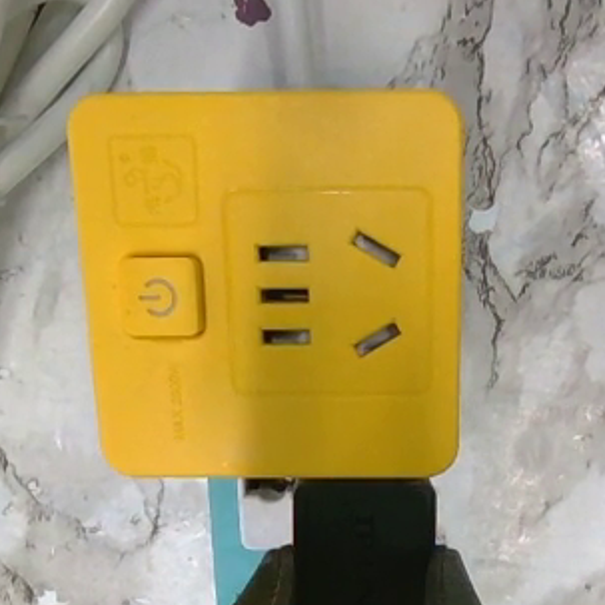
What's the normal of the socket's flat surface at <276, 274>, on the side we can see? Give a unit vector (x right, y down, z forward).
[-0.08, 0.07, -0.99]

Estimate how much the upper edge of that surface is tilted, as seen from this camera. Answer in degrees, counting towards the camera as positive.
2

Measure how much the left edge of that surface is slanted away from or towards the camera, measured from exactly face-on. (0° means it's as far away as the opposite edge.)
7° away from the camera

